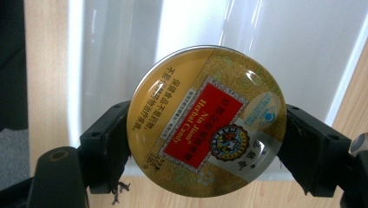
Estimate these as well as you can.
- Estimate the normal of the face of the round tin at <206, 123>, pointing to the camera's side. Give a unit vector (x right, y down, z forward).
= x=0.04, y=0.28, z=-0.96
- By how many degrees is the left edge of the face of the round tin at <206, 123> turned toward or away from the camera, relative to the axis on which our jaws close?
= 2° toward the camera
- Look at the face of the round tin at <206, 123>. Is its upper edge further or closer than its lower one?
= closer
